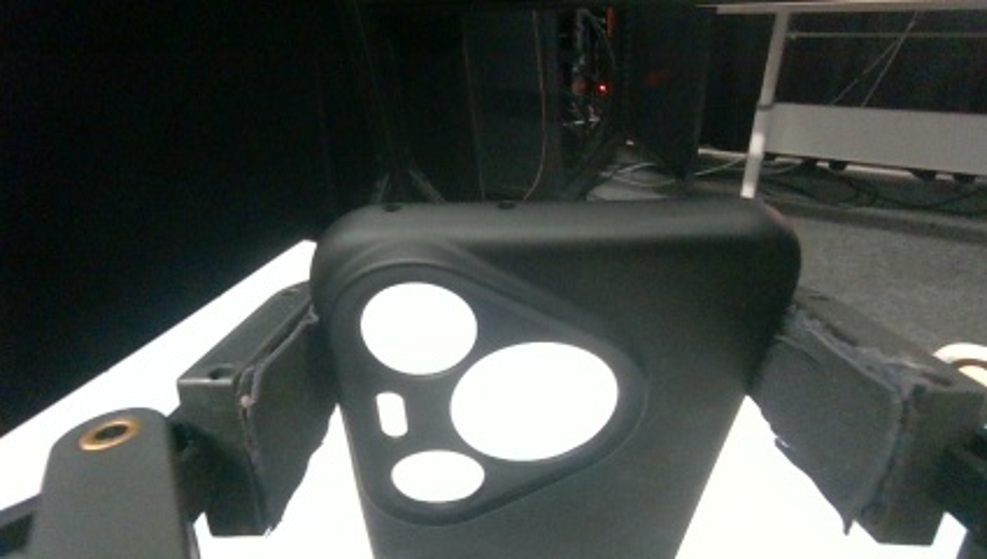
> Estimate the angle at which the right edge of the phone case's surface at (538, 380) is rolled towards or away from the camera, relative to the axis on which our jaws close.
Away by 3 deg.
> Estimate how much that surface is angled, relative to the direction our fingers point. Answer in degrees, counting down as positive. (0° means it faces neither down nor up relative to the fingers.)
6
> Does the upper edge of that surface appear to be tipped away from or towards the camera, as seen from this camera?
Towards.
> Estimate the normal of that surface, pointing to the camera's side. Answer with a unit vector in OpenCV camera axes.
[0.06, 0.40, -0.91]
